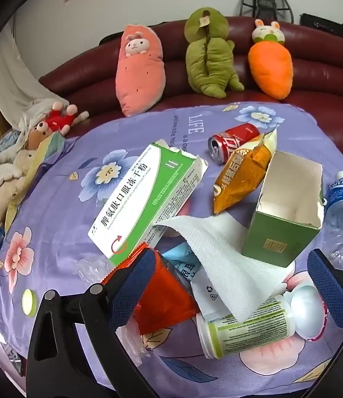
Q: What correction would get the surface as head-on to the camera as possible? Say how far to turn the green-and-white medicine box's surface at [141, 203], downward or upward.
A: turn it 28 degrees down
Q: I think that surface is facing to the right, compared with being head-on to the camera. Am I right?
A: no
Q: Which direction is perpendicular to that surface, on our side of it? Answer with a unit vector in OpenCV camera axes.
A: (-0.33, -0.43, -0.84)
